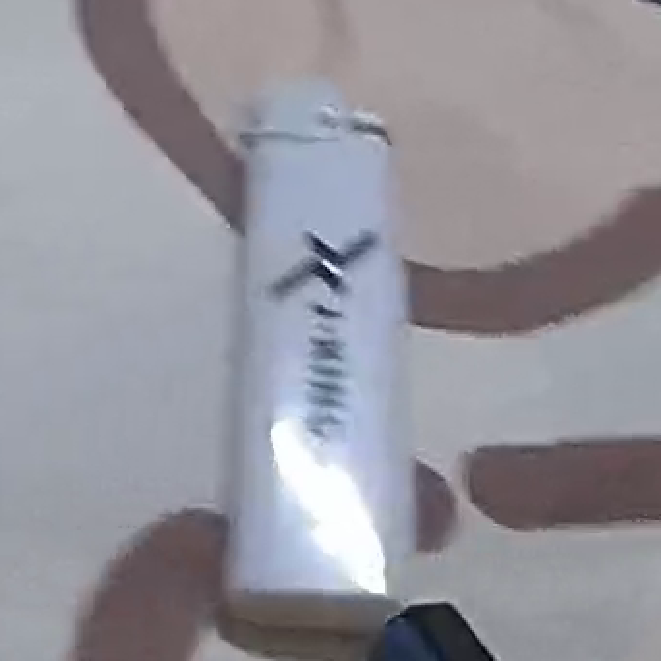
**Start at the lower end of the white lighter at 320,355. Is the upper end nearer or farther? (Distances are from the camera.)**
Farther

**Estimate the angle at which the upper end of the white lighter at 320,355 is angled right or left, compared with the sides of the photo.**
Right by 2°

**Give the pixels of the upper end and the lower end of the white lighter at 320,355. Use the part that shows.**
324,82 and 302,628

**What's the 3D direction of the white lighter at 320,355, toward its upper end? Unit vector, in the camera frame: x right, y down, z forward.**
x=0.02, y=-0.77, z=0.64

